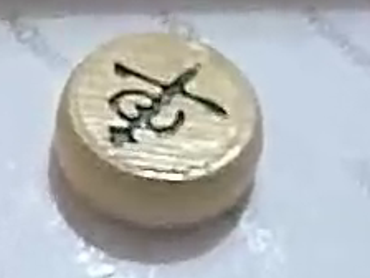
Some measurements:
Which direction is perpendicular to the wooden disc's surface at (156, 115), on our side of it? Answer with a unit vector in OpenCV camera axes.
[0.14, -0.58, -0.80]

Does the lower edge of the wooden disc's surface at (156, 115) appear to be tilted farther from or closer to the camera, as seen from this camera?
Closer to the camera.

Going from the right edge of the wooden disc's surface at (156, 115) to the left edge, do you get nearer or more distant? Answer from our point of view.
Nearer.

